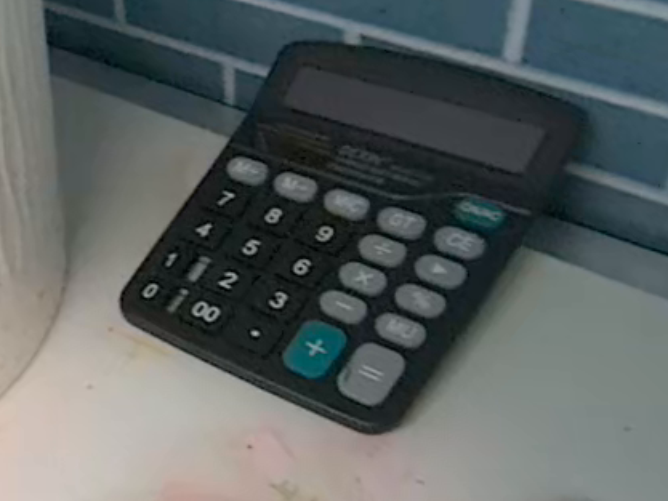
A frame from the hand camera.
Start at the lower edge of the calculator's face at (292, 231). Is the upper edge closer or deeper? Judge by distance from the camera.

Deeper.

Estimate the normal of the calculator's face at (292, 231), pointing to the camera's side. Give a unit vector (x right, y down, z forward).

(-0.04, -0.54, -0.84)

